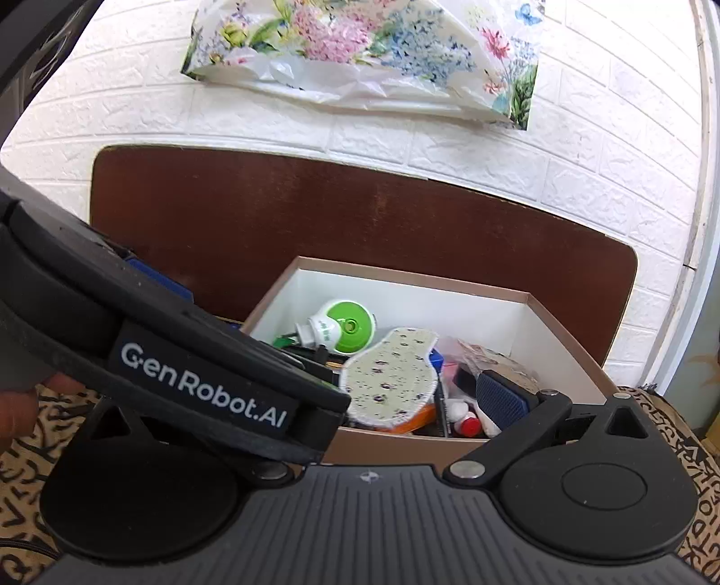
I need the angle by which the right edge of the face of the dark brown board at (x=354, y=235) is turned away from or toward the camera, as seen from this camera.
3 degrees toward the camera

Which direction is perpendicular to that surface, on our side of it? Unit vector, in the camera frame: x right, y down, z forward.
x=-0.04, y=0.30, z=-0.95

